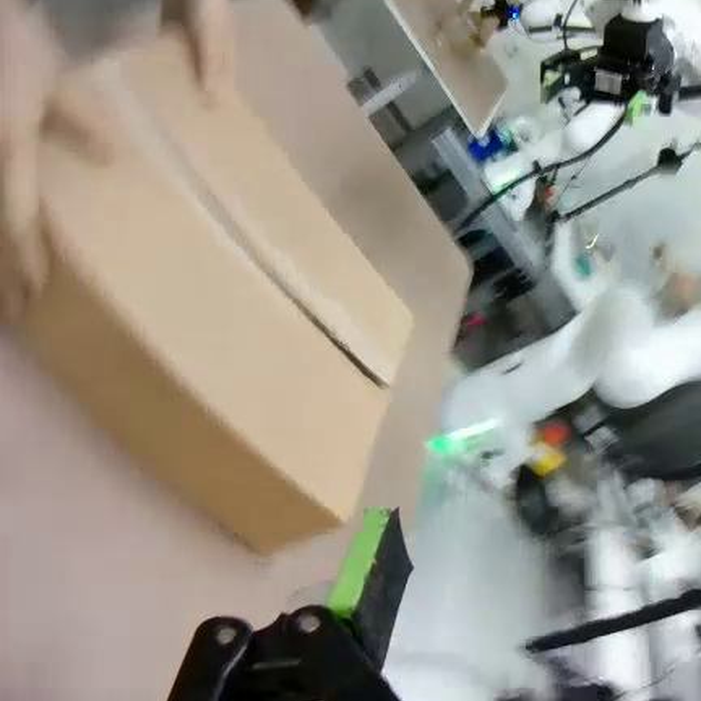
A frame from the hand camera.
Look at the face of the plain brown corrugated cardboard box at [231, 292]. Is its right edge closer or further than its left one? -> Further
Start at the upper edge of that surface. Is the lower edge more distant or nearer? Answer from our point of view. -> Nearer
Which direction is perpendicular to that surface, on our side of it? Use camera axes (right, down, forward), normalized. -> x=0.71, y=-0.39, z=-0.58
